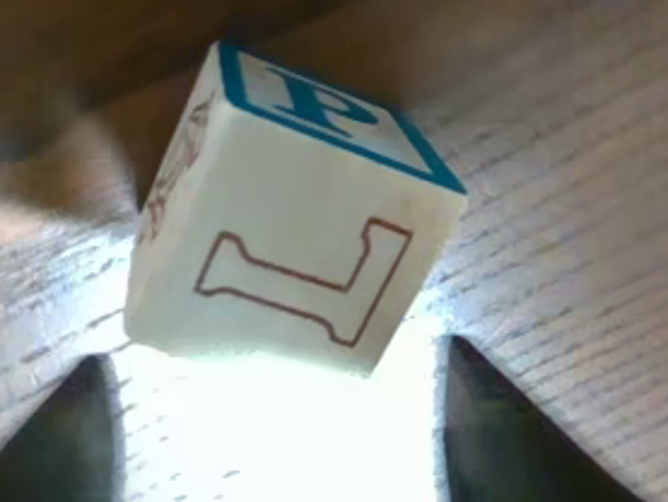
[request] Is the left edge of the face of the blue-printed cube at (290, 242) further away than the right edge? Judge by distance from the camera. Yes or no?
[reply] No
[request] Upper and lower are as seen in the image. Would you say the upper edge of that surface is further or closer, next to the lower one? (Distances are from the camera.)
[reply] Closer
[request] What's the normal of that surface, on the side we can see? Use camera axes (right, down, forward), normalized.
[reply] x=0.23, y=0.40, z=-0.89
